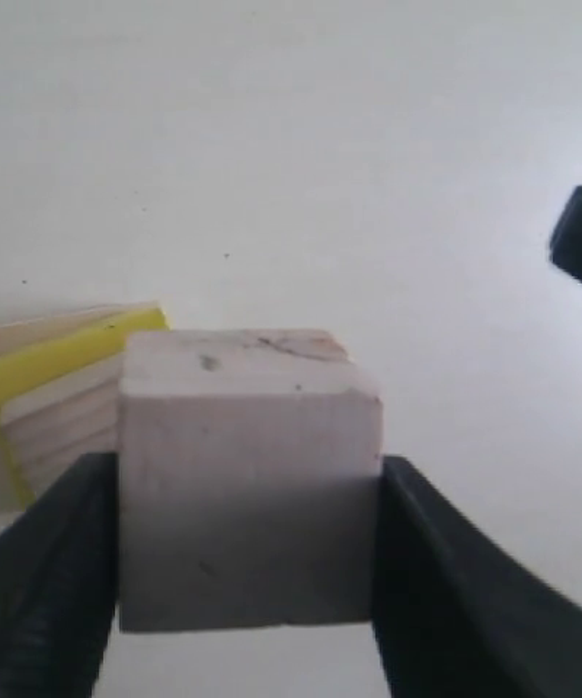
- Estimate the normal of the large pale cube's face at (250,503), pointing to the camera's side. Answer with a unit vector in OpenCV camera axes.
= x=0.15, y=0.13, z=-0.98
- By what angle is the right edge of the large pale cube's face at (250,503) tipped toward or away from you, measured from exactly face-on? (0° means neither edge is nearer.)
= away by 6 degrees
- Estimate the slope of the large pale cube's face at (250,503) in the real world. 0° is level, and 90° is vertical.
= 14 degrees
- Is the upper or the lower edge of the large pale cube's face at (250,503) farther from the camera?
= lower
